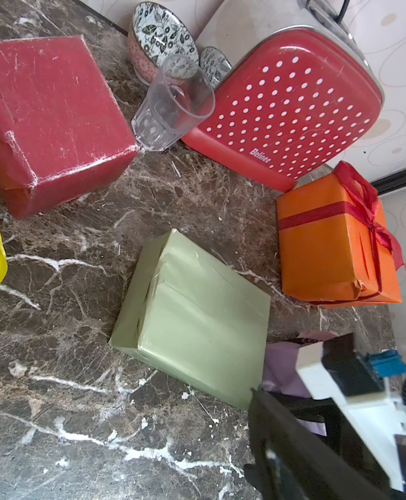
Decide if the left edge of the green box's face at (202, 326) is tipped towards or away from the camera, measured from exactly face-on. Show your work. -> Normal (right, down, forward): [0.71, -0.22, -0.67]
Result: Towards
